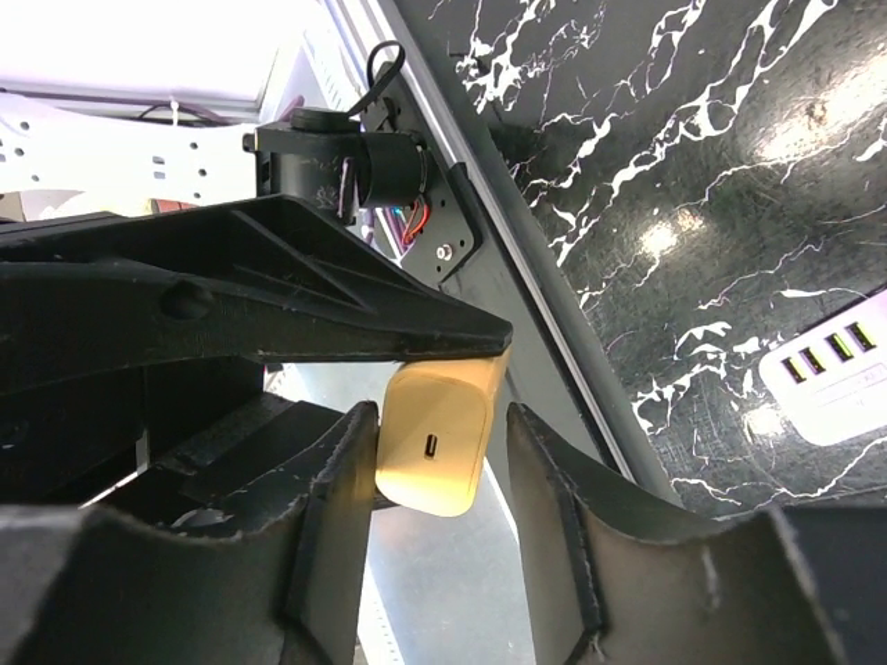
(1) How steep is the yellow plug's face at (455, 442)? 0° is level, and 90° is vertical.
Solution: 38 degrees
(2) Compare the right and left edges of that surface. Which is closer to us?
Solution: The right edge
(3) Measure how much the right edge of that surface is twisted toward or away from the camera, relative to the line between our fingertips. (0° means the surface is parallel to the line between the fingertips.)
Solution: Toward the camera by 12 degrees
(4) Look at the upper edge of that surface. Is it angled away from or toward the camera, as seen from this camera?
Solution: Toward the camera
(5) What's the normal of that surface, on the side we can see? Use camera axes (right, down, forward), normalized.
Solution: (-0.22, 0.32, -0.92)
